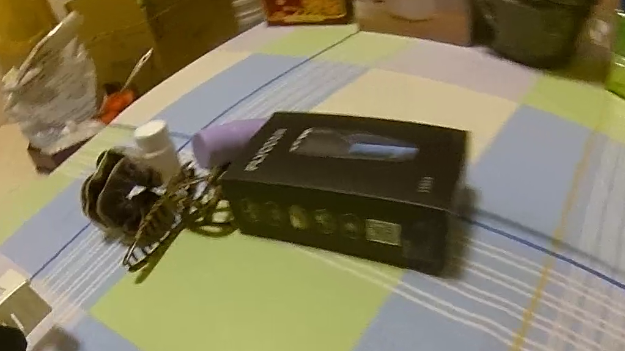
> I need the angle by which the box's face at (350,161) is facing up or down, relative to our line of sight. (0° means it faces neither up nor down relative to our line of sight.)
55° up
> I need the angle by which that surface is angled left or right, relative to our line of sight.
8° left
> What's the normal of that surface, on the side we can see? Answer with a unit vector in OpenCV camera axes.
[-0.14, -0.79, -0.59]
